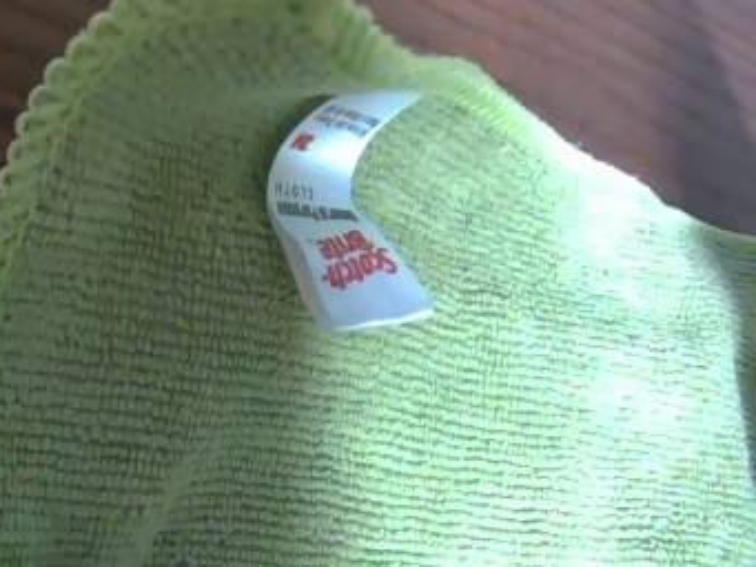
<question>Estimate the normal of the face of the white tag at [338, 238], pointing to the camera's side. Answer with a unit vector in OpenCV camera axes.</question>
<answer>x=0.51, y=-0.26, z=-0.82</answer>
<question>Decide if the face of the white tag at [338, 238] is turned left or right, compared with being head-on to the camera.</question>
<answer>Right.</answer>
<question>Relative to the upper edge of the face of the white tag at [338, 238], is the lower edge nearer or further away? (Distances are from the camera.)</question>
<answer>Nearer.</answer>
